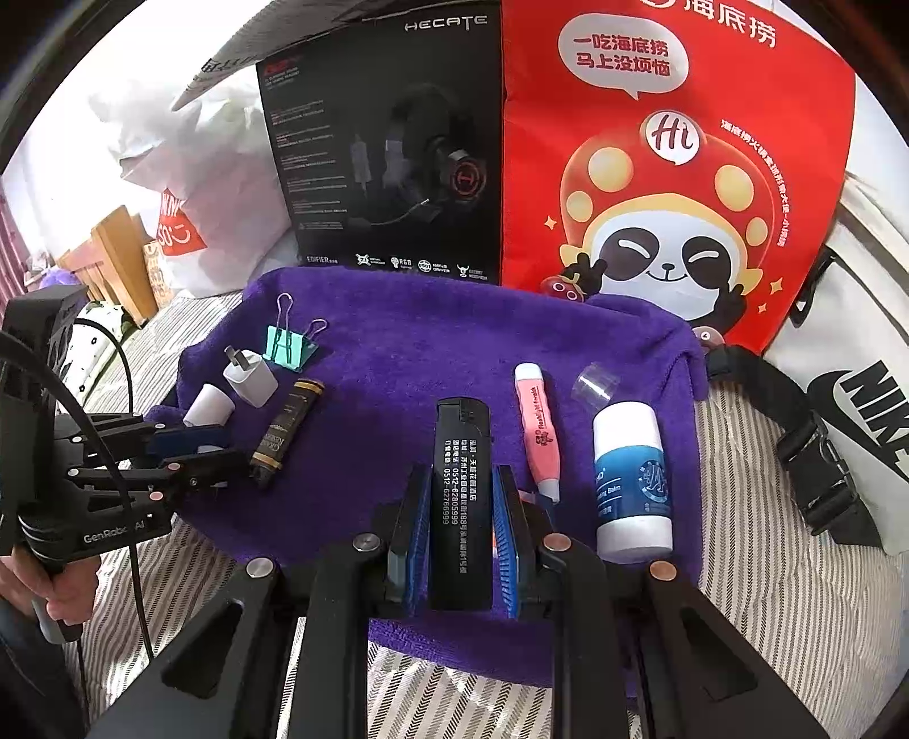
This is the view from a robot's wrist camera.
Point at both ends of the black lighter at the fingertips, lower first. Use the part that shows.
[458, 610] and [463, 397]
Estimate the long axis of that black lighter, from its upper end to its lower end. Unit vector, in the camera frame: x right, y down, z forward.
(-0.03, 0.83, -0.56)
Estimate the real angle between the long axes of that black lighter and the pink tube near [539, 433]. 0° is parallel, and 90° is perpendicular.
8 degrees.
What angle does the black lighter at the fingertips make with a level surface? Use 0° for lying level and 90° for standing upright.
6 degrees.
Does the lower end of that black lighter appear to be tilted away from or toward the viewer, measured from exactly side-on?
Toward the viewer.
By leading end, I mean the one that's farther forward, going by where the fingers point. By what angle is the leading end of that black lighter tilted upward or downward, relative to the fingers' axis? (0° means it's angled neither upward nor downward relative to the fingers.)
Upward by 43 degrees.
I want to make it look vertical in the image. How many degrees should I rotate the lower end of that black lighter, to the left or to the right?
Turn it to the right by 1 degree.
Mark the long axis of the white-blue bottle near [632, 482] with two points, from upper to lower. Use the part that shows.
[625, 402] and [634, 562]
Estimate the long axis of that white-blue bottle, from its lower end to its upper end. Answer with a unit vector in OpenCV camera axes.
(0.18, -0.75, 0.63)
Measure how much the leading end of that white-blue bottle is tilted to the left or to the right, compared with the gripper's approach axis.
To the right by 12 degrees.
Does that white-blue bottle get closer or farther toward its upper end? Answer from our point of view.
Farther.
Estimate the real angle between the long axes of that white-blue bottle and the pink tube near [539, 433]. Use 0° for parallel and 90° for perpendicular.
12 degrees.
